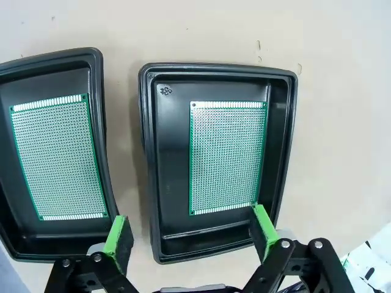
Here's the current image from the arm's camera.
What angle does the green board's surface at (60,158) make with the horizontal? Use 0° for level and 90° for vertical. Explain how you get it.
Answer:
Normal (right, down, forward): [0.28, 0.30, -0.91]
Up: [0.29, 0.30, -0.91]
Result: 0°
